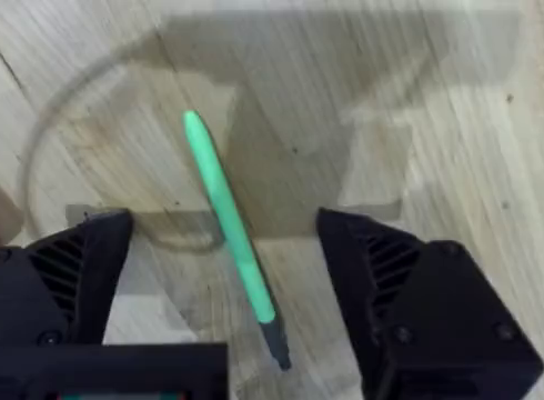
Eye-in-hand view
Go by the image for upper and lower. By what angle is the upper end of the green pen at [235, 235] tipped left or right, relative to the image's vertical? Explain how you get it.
Ends: upper [188, 111]; lower [287, 369]
Result: 21° left
